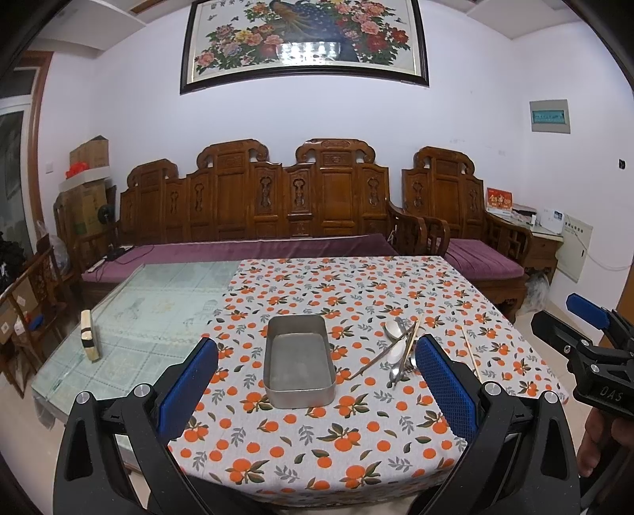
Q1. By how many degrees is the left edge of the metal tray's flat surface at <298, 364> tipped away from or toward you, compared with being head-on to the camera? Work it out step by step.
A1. Normal (right, down, forward): x=0.01, y=-0.92, z=-0.40
Result: away from me by 3 degrees

